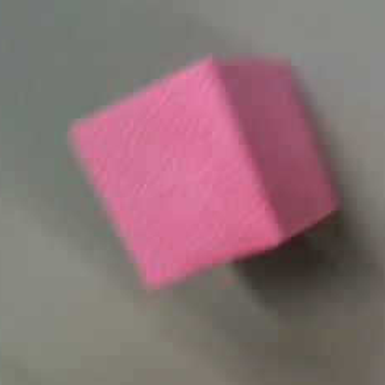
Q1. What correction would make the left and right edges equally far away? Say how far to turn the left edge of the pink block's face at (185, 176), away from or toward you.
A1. Turn it 30° toward me.

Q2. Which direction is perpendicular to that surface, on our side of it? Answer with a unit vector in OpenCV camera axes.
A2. [-0.48, 0.17, -0.86]

